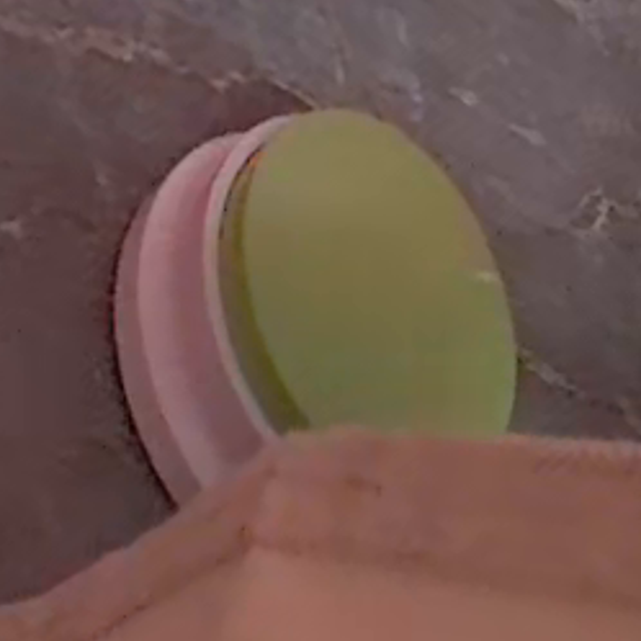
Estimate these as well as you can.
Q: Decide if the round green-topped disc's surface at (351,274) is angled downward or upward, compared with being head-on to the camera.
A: up
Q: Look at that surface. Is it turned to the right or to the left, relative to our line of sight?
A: right
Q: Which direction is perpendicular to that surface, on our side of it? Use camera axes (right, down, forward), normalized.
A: (0.59, -0.44, -0.68)
